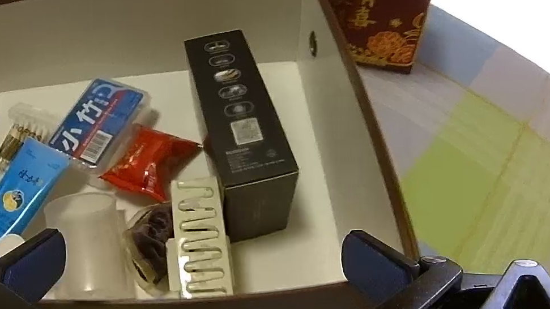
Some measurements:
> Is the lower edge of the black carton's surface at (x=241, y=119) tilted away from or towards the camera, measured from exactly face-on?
towards
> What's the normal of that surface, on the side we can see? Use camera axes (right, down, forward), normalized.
x=0.03, y=-0.54, z=-0.84
